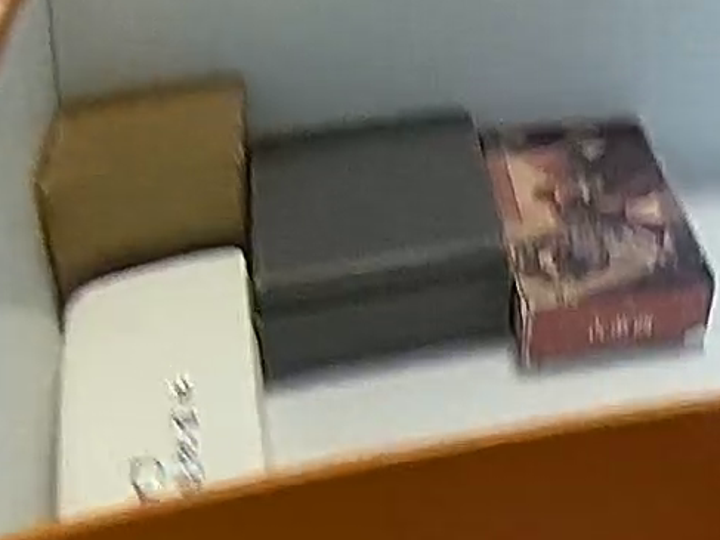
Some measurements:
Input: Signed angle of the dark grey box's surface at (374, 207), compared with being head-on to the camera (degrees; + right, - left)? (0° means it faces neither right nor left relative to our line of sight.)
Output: -2
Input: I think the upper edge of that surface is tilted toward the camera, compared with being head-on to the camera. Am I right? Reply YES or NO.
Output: NO
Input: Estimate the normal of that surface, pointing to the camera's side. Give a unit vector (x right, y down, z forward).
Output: x=-0.05, y=-0.75, z=-0.66
